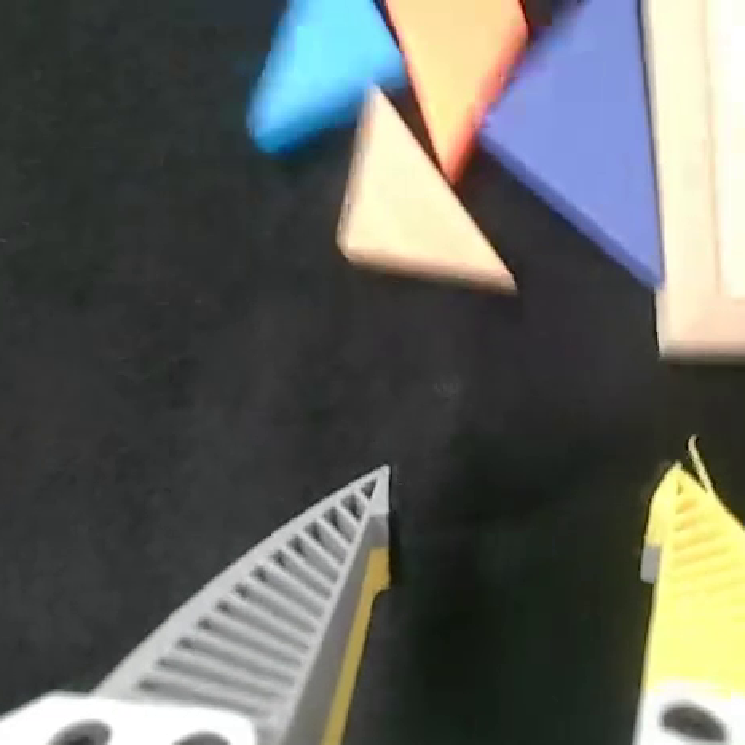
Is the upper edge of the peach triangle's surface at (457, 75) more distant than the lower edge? Yes.
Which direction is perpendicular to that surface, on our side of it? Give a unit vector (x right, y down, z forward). x=-0.13, y=-0.13, z=-0.98
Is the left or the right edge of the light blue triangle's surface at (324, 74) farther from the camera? Left.
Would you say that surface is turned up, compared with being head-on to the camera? Yes.
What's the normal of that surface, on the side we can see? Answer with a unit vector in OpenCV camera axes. x=-0.13, y=-0.20, z=-0.97
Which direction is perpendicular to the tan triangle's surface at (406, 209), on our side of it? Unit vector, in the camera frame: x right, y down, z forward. x=-0.13, y=-0.12, z=-0.98
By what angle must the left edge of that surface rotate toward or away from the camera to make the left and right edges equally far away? Turn it toward the camera by 5°.
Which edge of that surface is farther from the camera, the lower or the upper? Upper.
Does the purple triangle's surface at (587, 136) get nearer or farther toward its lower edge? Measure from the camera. Nearer.
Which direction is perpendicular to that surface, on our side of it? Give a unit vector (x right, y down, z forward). x=-0.13, y=-0.15, z=-0.98
